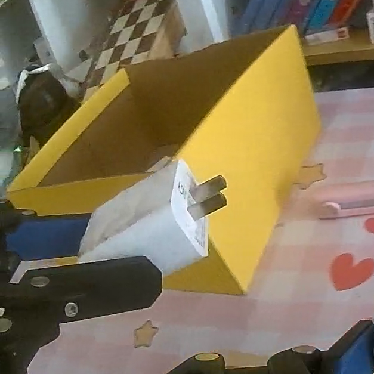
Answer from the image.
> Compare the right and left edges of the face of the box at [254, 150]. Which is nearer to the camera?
The left edge.
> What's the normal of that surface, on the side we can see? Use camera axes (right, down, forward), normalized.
[0.76, -0.04, -0.65]
